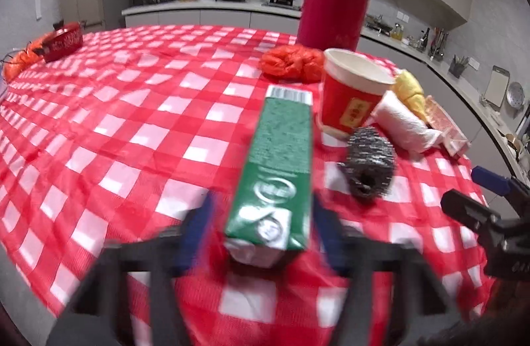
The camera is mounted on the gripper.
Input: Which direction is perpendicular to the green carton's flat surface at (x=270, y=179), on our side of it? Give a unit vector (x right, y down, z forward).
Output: x=0.12, y=-0.58, z=-0.81
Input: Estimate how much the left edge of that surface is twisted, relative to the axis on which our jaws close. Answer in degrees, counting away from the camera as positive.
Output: -5
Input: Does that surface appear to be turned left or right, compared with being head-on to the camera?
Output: Right.
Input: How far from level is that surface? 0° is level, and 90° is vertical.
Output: 1 deg.
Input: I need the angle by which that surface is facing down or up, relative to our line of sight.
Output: 34 deg up.
